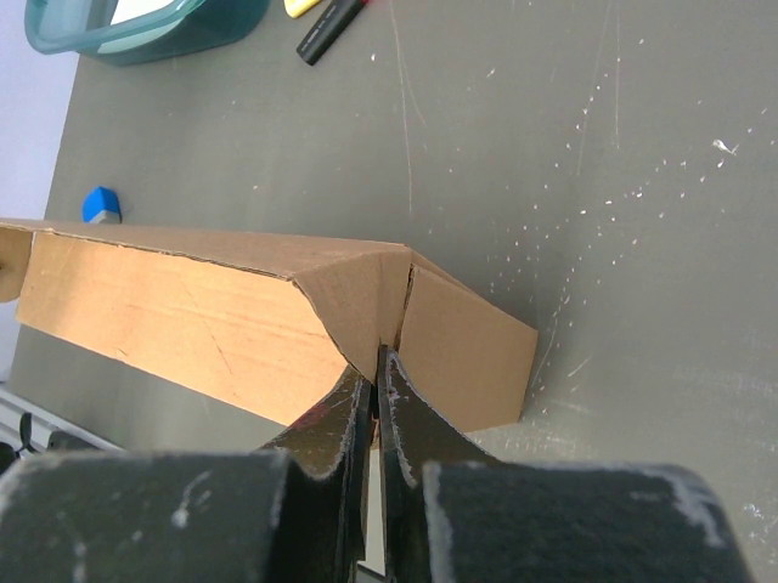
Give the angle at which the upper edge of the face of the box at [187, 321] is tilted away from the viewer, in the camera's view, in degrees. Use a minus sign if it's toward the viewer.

9

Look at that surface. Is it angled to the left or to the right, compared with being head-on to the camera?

to the left

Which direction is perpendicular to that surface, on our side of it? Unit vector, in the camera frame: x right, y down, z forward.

(-0.50, -0.14, -0.86)

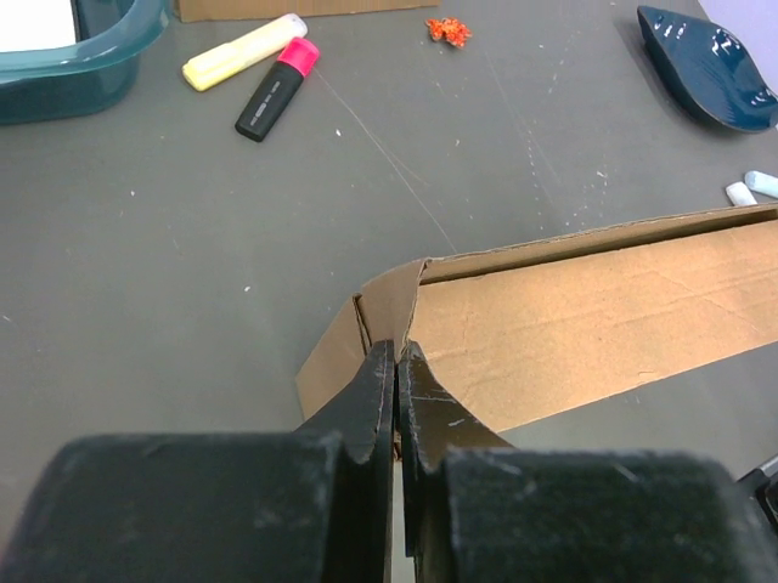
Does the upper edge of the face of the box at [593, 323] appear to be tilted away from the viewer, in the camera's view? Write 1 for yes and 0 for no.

1

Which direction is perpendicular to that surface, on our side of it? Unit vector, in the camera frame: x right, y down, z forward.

(0.28, -0.30, -0.91)

